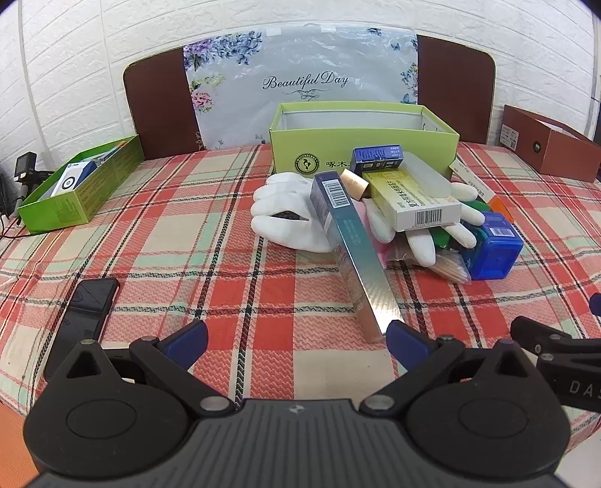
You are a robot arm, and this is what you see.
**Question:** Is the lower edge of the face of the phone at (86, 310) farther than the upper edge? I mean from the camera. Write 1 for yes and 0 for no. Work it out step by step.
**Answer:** Normal (right, down, forward): x=-0.06, y=-0.74, z=-0.67
Result: 0

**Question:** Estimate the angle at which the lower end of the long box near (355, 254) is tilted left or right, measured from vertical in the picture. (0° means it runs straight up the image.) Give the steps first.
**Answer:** Ends: lower (388, 337); upper (317, 173)
Result: Right by 23 degrees.

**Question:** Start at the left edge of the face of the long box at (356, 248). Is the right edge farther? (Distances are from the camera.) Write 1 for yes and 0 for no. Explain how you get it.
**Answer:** Normal (right, down, forward): x=0.09, y=-0.43, z=-0.90
Result: 1

